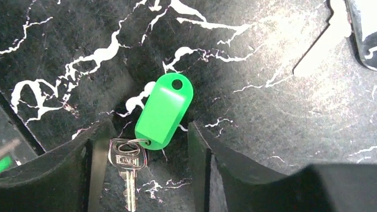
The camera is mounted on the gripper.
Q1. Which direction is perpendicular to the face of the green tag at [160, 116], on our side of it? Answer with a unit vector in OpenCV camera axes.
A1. [-0.12, 0.29, -0.95]

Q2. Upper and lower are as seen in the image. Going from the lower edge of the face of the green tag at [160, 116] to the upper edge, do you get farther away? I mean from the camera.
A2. No.

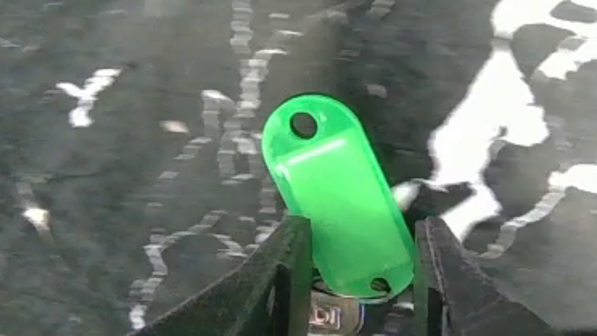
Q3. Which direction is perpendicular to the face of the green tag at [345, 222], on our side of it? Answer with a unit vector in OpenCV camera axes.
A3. [-0.13, 0.38, -0.92]

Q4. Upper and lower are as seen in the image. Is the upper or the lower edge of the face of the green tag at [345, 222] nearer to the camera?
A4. Upper.

